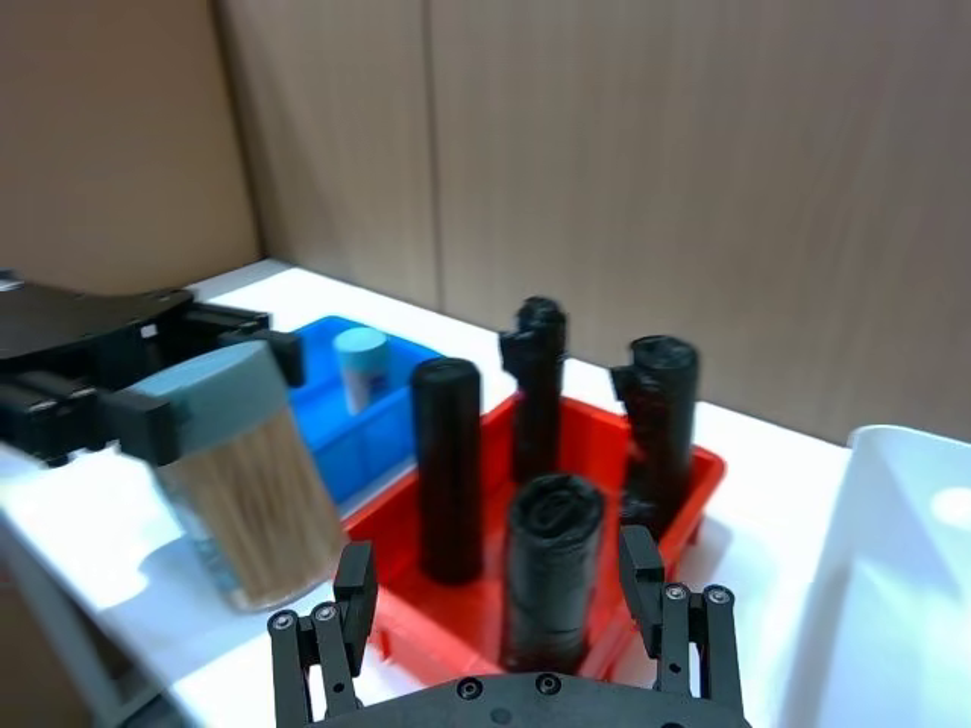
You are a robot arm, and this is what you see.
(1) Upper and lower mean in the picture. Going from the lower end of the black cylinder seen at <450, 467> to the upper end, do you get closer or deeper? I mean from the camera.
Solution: closer
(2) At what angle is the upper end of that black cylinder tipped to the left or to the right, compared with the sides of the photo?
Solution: left by 1°
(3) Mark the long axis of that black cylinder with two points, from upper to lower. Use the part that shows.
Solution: <447, 358> and <453, 583>
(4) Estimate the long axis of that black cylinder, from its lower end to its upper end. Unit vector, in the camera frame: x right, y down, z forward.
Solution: [0.01, -0.89, -0.46]
